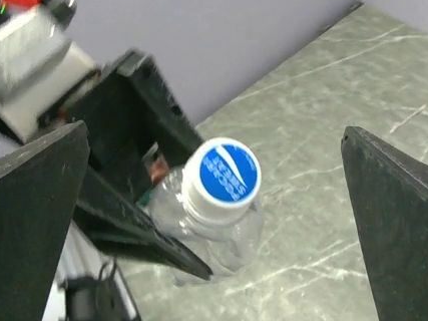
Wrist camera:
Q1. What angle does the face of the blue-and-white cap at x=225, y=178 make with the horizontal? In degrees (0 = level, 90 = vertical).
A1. 42 degrees

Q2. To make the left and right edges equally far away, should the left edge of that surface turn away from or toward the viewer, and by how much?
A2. Turn it away from the viewer by 10 degrees

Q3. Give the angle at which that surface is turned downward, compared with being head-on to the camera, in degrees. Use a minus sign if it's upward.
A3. -1

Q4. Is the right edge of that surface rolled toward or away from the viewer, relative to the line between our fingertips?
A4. Away from the viewer

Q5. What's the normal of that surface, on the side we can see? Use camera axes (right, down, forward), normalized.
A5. [0.14, -0.06, -0.99]

